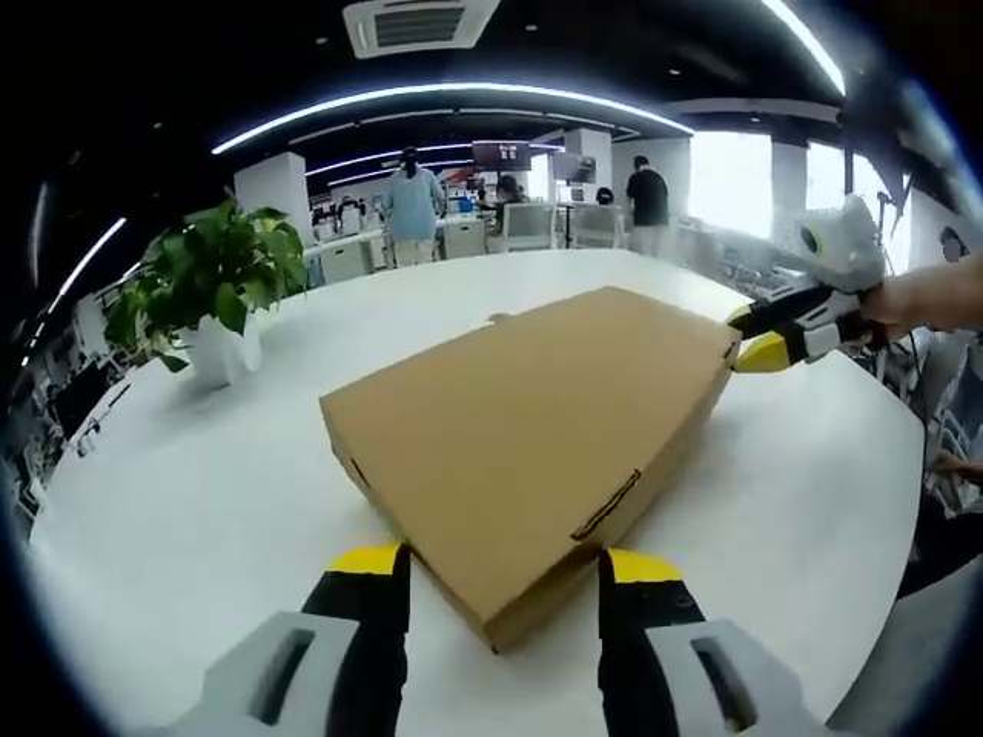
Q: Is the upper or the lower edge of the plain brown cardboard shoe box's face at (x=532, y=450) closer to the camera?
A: lower
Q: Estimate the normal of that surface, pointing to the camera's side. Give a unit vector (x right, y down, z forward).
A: x=-0.05, y=-0.85, z=-0.52
